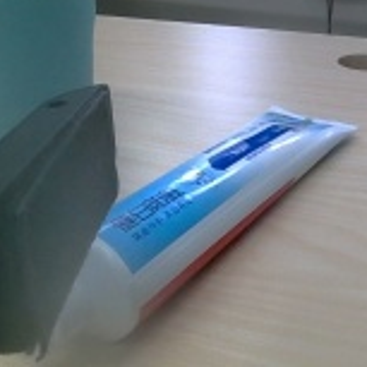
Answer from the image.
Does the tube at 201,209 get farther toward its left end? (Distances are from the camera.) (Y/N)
N
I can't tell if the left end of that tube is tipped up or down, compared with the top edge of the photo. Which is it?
Down
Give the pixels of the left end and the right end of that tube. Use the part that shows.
50,335 and 330,101
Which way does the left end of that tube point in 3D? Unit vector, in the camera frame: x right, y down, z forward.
(-0.57, 0.40, -0.72)
